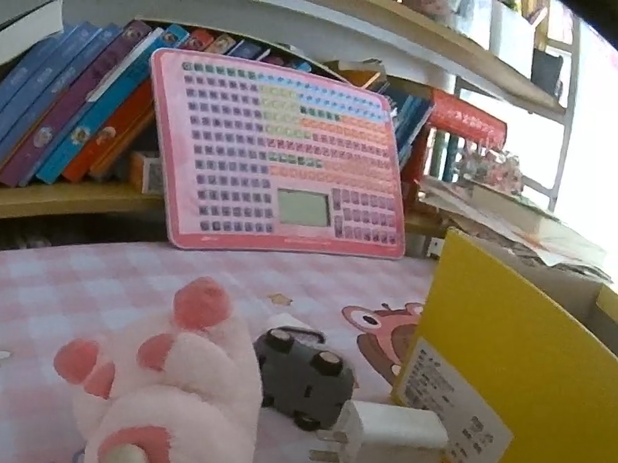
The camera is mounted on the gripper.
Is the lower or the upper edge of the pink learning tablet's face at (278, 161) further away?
The upper edge
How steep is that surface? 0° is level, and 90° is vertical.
66 degrees
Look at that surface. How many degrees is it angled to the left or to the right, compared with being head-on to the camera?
To the right by 34 degrees
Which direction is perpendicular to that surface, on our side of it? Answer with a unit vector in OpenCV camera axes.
x=0.60, y=-0.08, z=-0.80
